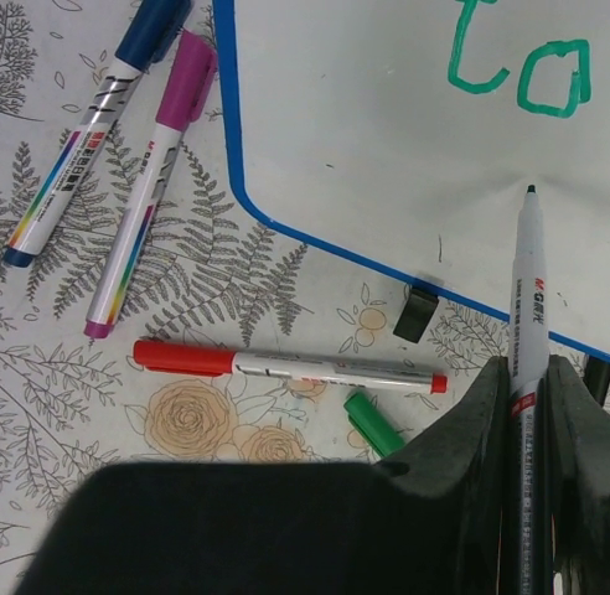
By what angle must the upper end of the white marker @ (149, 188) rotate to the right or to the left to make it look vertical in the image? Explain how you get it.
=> Ends: upper (205, 41); lower (92, 337)
Result: Turn it left by 21°
